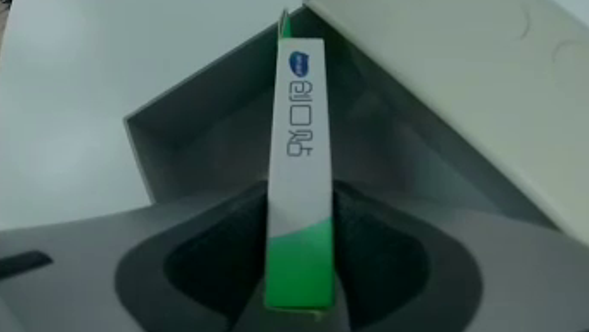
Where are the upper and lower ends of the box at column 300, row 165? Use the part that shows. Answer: column 300, row 36 and column 301, row 309
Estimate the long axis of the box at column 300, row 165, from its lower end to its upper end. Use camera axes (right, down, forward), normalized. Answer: (0.00, -0.99, 0.15)
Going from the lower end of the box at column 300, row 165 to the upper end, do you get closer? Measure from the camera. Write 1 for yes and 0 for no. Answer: 0
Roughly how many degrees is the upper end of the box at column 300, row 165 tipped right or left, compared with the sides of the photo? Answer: 0°
